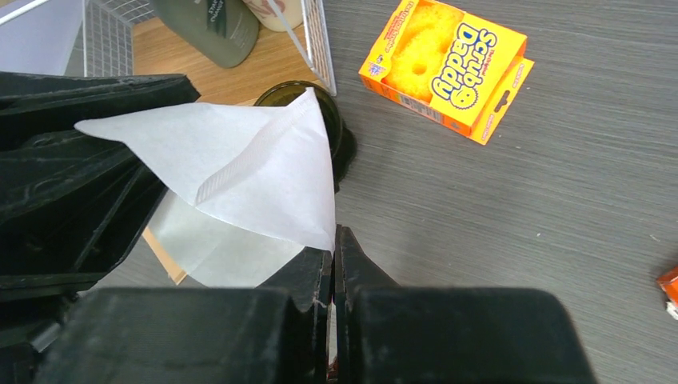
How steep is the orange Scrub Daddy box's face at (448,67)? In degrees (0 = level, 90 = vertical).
1 degree.
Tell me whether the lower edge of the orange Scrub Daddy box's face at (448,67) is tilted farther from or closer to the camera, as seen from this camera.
Closer to the camera.
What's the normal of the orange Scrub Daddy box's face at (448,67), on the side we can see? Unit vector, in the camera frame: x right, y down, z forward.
[-0.30, -0.11, -0.95]
